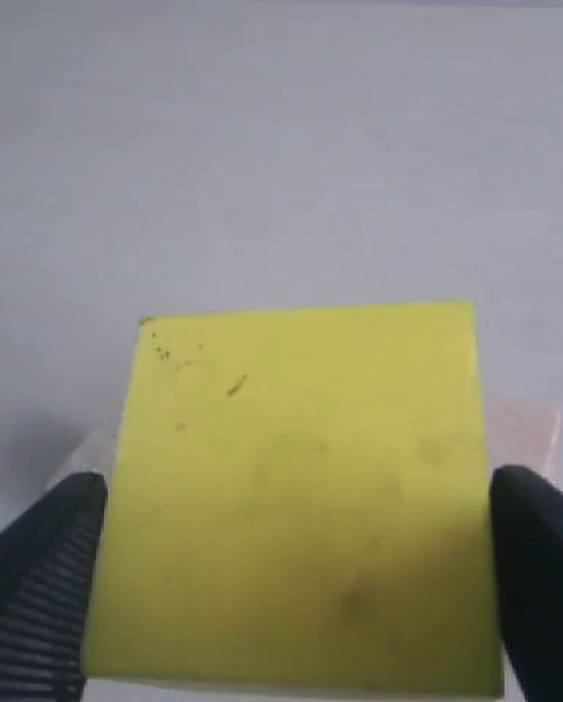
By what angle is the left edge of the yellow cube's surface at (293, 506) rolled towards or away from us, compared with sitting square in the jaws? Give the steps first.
Normal (right, down, forward): (-0.22, -0.48, -0.85)
Line between the fingertips: (1.00, 0.02, 0.01)
Result: 14 degrees away
